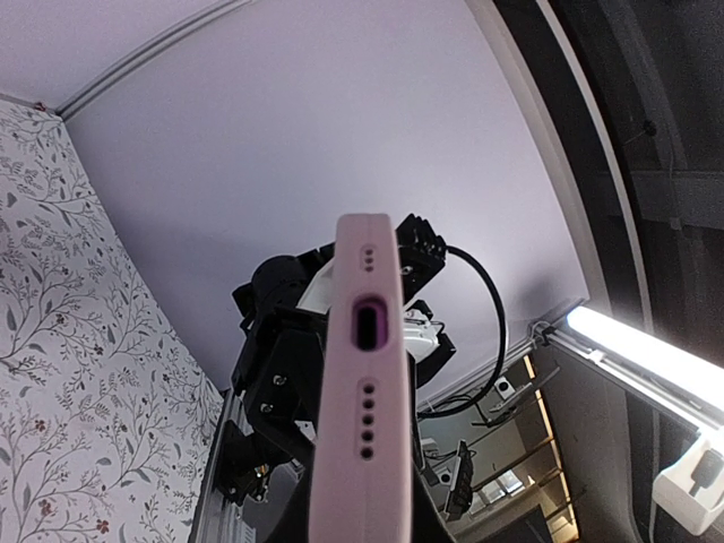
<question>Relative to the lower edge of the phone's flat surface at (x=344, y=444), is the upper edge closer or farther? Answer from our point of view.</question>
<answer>farther</answer>
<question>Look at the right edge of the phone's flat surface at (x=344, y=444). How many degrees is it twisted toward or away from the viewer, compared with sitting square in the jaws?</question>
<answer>1 degree away</answer>
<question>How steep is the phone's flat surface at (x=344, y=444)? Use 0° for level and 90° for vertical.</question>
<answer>73 degrees</answer>
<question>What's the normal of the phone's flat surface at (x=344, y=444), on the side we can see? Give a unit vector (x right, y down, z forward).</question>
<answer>x=0.02, y=-0.64, z=-0.77</answer>
